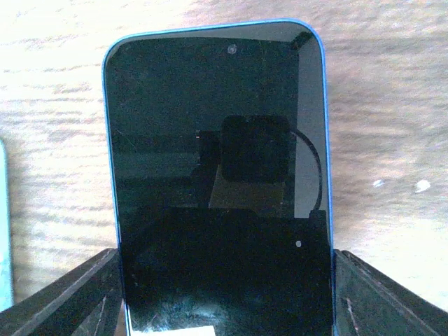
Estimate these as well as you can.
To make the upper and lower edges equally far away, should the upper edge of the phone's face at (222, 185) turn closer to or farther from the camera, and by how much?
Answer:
Turn it 6° farther from the camera.
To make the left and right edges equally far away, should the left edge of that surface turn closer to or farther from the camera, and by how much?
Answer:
Turn it 5° closer to the camera.
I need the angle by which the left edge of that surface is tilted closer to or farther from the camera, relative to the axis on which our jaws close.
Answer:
4° farther from the camera.
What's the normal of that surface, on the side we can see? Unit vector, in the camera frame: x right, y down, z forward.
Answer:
x=-0.07, y=0.05, z=-1.00
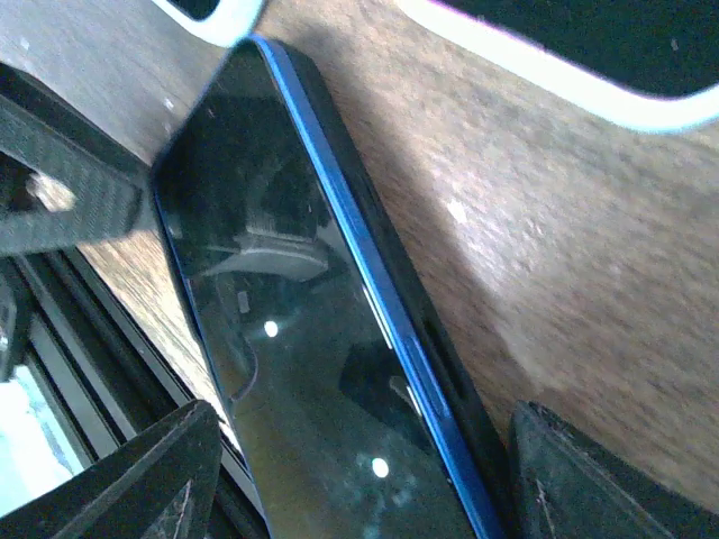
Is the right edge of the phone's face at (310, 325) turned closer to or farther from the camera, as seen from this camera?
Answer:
Closer to the camera.
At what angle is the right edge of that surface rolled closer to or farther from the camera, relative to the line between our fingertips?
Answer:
39° closer to the camera.
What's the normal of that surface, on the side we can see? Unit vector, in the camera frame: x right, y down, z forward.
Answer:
x=-0.63, y=0.09, z=-0.77
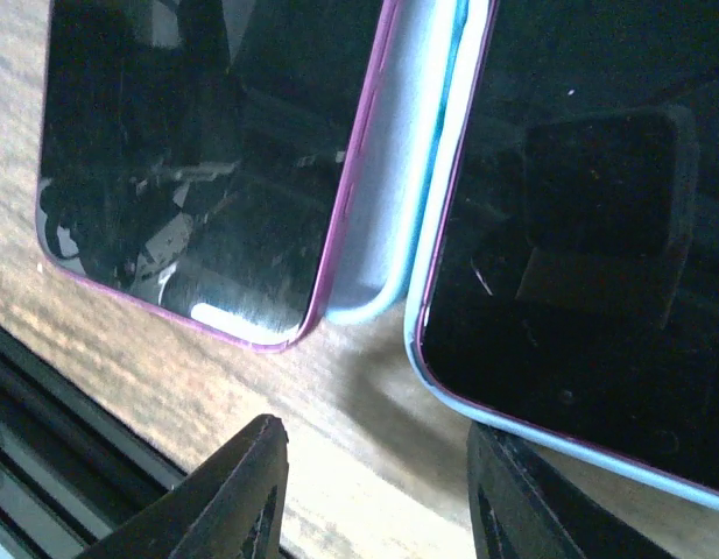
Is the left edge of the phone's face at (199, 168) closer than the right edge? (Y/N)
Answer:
N
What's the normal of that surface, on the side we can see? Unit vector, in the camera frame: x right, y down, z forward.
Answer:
x=-0.30, y=0.15, z=-0.94
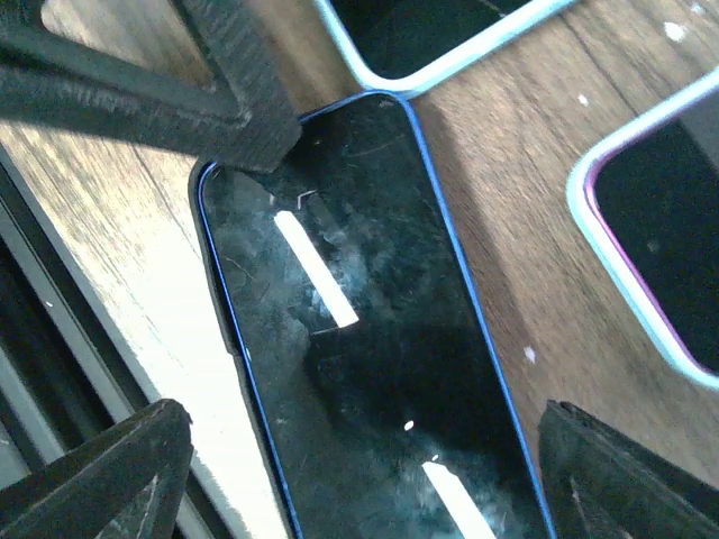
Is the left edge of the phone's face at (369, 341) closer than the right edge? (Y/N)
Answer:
N
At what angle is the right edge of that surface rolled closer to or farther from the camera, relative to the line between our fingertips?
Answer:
9° closer to the camera.
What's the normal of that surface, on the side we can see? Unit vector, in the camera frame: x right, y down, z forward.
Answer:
x=-0.17, y=0.00, z=-0.99
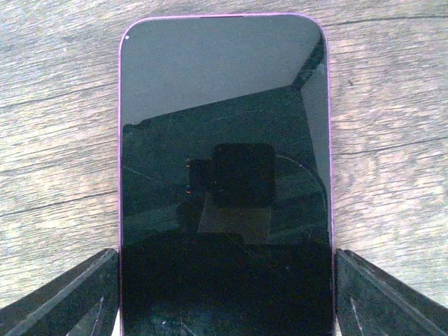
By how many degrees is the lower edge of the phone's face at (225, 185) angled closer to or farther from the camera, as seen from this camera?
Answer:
0°.
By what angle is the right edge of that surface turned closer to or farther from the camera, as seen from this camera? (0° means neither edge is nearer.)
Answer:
0°.
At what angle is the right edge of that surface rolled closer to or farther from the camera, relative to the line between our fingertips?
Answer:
0°.
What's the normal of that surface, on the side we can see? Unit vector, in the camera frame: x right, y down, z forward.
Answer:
x=-0.01, y=-0.06, z=-1.00
